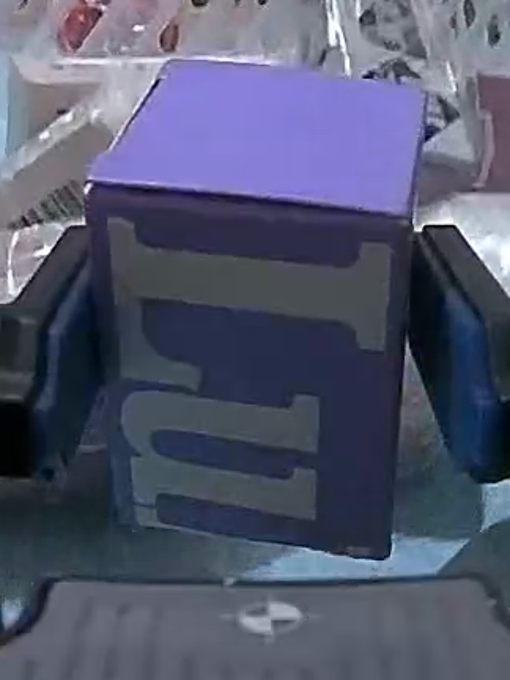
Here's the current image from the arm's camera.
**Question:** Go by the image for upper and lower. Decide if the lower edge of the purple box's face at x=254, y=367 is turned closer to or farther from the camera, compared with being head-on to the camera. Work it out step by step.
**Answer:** Normal (right, down, forward): x=-0.20, y=0.53, z=-0.82
Result: Farther

